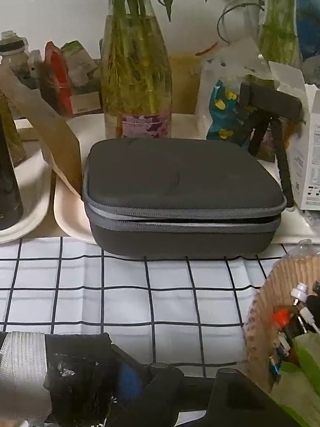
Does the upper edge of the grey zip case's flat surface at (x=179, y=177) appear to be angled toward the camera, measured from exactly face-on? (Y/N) N
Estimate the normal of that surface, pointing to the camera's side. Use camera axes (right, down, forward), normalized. (0.05, -0.78, -0.62)
